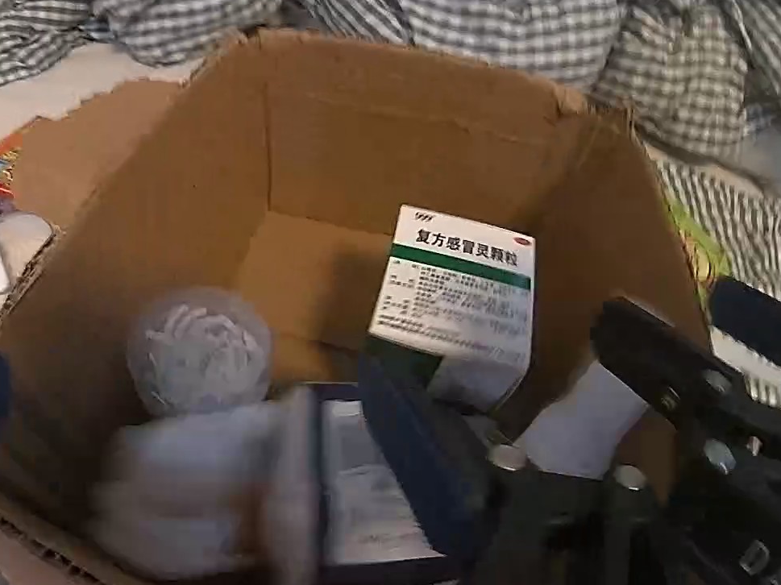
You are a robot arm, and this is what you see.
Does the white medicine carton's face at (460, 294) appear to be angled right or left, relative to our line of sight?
right
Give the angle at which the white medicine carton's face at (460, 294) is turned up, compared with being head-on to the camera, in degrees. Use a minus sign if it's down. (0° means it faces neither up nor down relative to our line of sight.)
34
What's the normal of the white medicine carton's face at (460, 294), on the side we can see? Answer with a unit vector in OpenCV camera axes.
[0.12, -0.54, -0.83]
